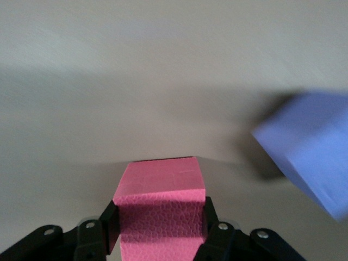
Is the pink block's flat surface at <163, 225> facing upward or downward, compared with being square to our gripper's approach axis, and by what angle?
downward by 4 degrees

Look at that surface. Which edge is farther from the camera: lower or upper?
the lower edge

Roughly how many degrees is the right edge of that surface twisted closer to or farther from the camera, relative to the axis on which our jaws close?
farther from the camera by 2 degrees

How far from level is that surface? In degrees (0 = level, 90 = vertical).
6 degrees

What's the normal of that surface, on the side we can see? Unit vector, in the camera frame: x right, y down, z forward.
(0.03, 0.14, -0.99)

